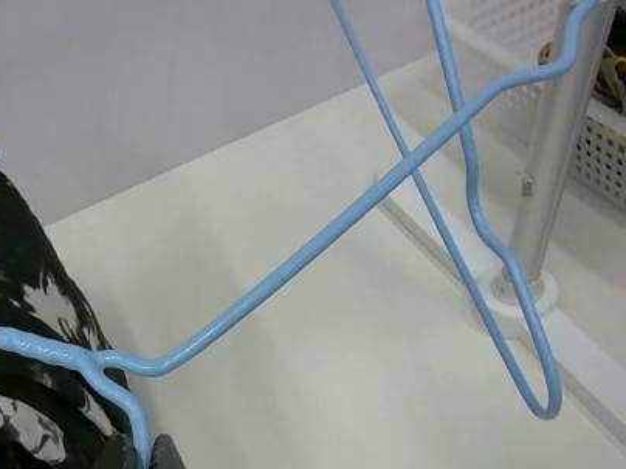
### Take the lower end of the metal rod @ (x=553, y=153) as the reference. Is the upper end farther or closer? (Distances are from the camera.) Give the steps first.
Ends: upper (x=601, y=1); lower (x=516, y=280)
Axis, lower to upper (right, down, forward): x=-0.09, y=-0.70, z=-0.71
Result: Closer.

